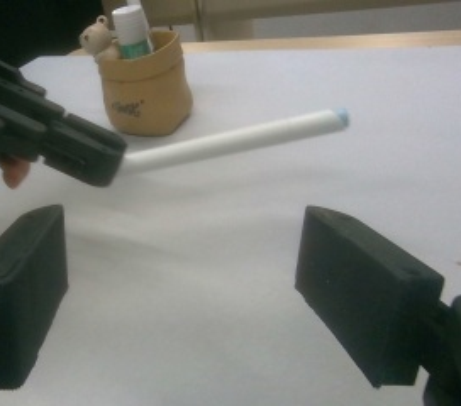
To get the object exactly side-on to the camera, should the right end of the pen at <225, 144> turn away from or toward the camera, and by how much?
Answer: turn it away from the camera by 1 degree
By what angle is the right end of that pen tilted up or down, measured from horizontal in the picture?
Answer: up by 12 degrees
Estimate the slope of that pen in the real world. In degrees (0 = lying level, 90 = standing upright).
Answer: 3 degrees
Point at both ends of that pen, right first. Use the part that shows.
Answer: <348, 118> and <117, 167>
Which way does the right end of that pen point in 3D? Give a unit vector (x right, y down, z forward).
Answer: [0.98, -0.18, -0.03]
